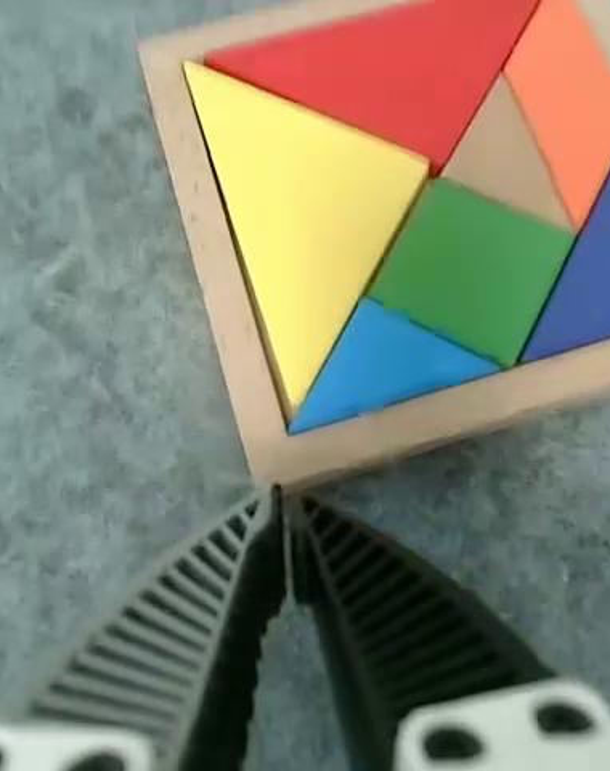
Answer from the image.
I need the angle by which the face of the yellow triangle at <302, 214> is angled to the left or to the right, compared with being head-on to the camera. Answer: left by 5 deg
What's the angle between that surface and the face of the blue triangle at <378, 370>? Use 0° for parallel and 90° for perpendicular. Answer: 1 deg
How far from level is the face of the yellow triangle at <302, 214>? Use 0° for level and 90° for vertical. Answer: 2 deg
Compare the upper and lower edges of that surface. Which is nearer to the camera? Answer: lower
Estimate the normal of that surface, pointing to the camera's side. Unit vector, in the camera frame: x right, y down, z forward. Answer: (-0.07, -0.26, -0.96)
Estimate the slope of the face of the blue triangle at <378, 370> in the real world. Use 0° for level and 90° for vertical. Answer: 0 deg
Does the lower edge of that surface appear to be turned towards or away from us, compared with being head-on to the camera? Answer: towards
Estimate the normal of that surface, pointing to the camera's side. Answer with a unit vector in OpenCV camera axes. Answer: (-0.08, -0.29, -0.95)
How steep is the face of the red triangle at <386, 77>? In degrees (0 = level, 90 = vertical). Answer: 1 deg
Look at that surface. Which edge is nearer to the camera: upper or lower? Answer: lower
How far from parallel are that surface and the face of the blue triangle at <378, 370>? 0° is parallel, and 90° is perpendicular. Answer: 1 deg
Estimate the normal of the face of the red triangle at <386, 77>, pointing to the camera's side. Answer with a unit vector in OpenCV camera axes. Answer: (-0.09, -0.26, -0.96)
